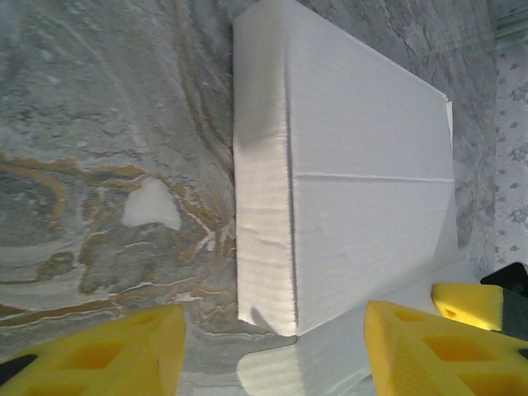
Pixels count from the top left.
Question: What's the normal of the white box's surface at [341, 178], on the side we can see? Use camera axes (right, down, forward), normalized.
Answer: x=0.69, y=-0.04, z=-0.73

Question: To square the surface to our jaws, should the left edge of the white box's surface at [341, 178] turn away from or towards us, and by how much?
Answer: turn it away from us by 45°

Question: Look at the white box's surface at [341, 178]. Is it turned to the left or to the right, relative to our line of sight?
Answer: right

